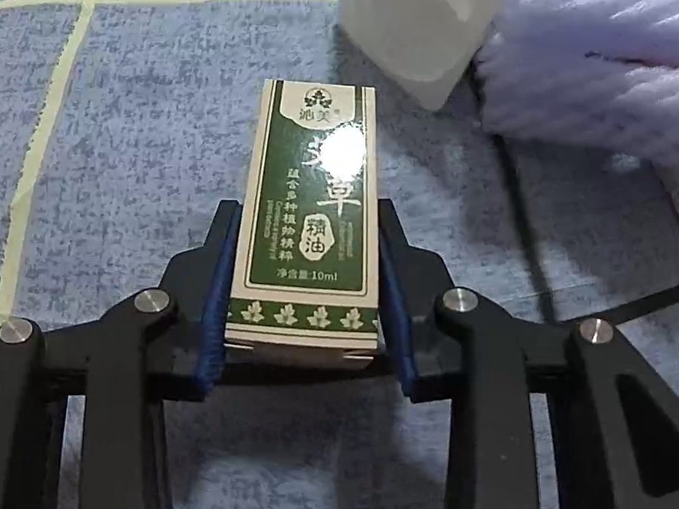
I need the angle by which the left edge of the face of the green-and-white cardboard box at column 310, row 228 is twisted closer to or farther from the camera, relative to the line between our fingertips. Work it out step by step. Normal (right, down, forward): x=0.06, y=-0.35, z=-0.94
Line between the fingertips: x=1.00, y=-0.01, z=0.08
Result: farther by 1 deg
